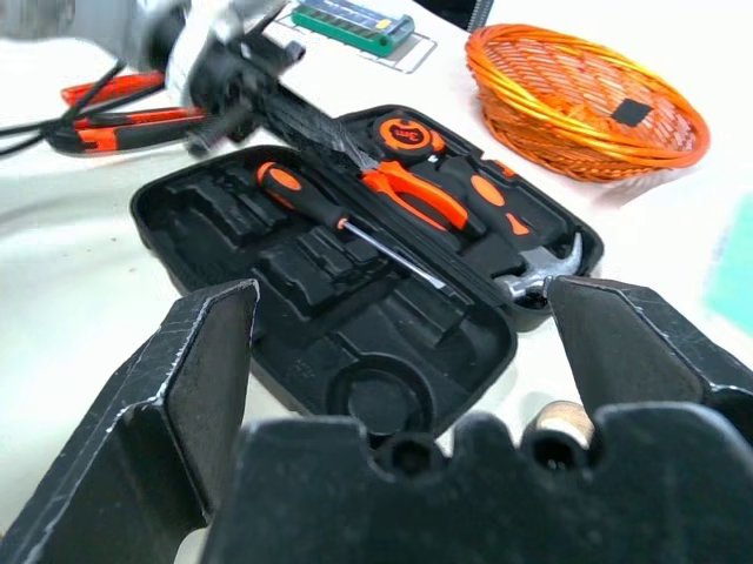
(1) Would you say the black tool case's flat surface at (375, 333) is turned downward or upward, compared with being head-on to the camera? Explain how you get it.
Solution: Normal (right, down, forward): x=0.19, y=-0.64, z=-0.75
Result: Upward.
